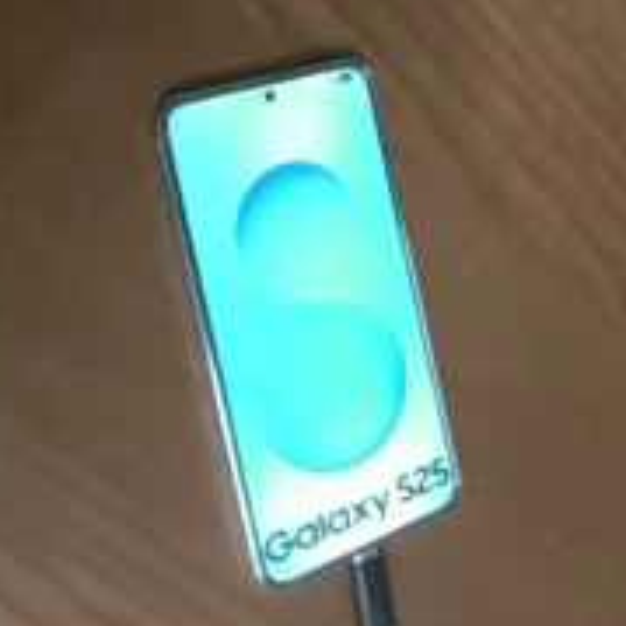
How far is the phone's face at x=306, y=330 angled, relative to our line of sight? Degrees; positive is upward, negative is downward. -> -7
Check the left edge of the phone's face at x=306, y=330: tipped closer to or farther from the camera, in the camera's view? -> Closer.
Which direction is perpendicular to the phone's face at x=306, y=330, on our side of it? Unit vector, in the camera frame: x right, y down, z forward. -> (0.43, 0.09, -0.90)
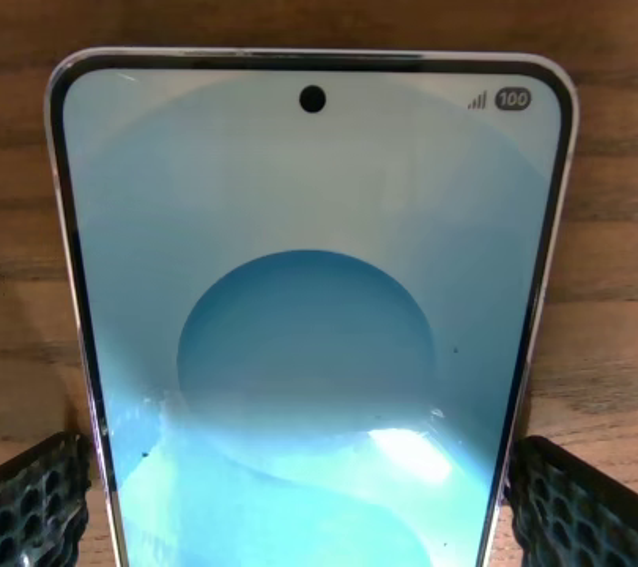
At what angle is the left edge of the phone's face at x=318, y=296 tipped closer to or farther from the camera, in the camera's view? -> 5° closer.
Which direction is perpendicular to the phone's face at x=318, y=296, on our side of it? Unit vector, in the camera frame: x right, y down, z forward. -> (0.08, 0.34, -0.94)
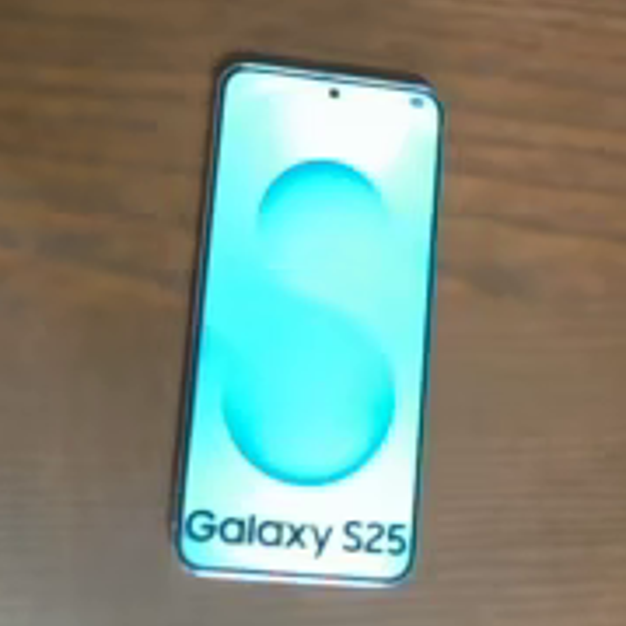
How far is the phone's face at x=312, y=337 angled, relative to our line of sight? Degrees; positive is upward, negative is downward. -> 1
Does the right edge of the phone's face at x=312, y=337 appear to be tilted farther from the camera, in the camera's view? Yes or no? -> Yes.
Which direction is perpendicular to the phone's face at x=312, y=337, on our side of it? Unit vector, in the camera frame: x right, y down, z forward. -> (0.19, -0.04, -0.98)
